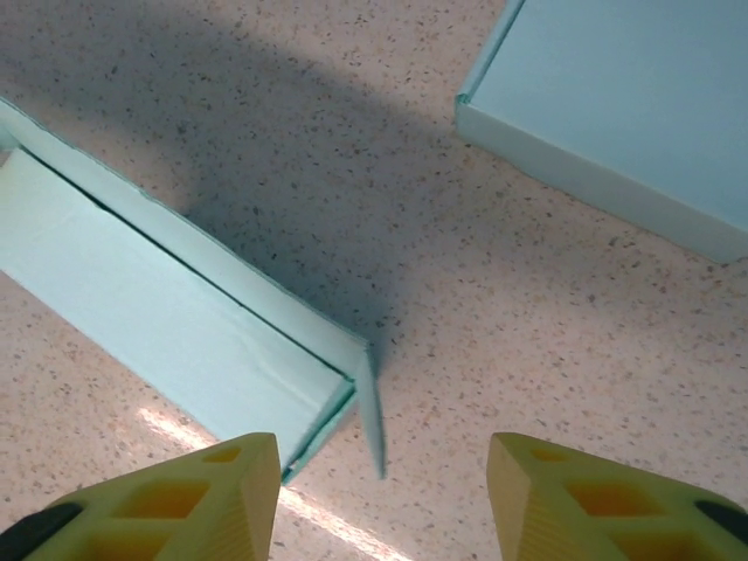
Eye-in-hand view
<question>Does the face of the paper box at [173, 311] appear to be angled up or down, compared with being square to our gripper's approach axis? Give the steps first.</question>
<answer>Normal (right, down, forward): x=-0.10, y=-0.10, z=-0.99
Fingers: x=0.01, y=-0.43, z=0.90
Result: up</answer>
